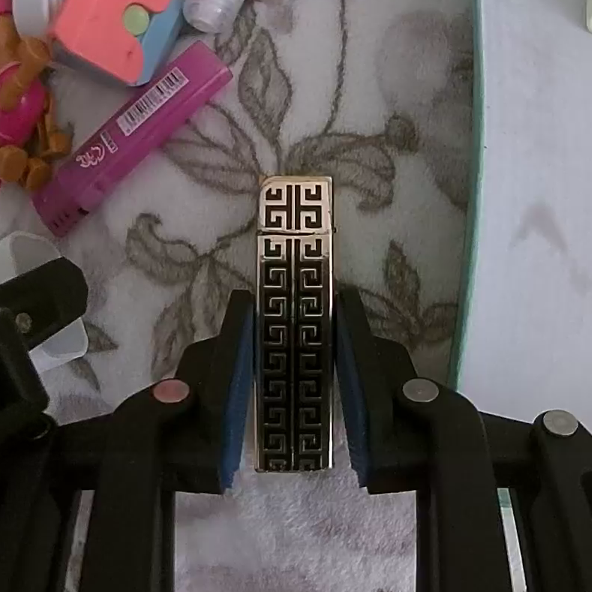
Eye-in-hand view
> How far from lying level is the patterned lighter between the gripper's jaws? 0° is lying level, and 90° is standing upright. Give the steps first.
Ends: lower (293,471); upper (295,176)
Axis, upper to lower (right, down, forward): [0.00, 1.00, 0.06]
Up: [-0.16, 0.00, -0.99]
Result: 3°
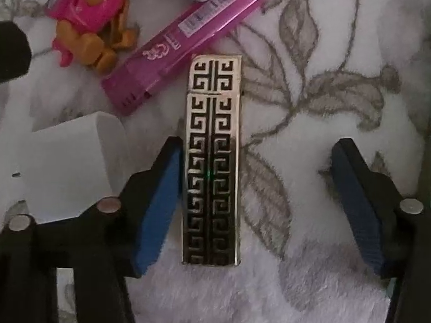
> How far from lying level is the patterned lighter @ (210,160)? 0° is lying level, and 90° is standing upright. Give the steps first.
Ends: upper (215,54); lower (208,265)
Axis, lower to upper (right, down, forward): [0.04, -1.00, 0.00]
Up: [-0.15, 0.00, -0.99]
Result: 0°
